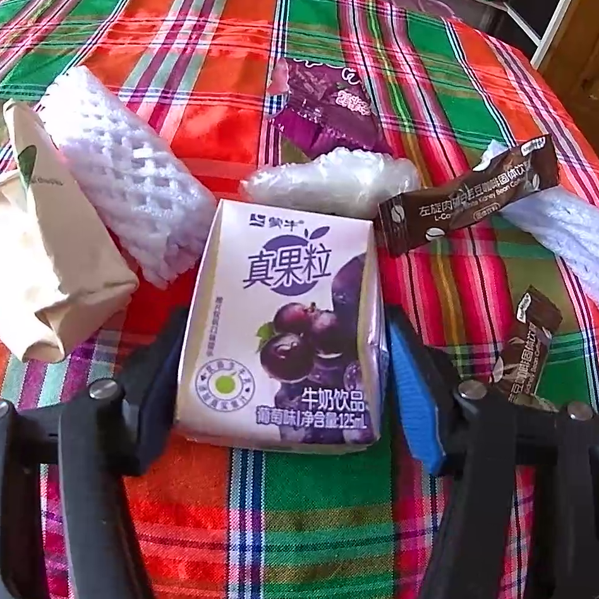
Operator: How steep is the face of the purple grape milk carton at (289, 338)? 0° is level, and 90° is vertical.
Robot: 1 degree.
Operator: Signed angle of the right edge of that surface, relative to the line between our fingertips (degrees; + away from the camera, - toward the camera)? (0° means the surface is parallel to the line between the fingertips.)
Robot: 8
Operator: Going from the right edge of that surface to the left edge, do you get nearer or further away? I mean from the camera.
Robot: Nearer.
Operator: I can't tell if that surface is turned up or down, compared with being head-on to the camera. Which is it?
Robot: Up.
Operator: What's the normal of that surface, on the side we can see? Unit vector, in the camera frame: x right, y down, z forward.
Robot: x=0.18, y=-0.44, z=-0.88
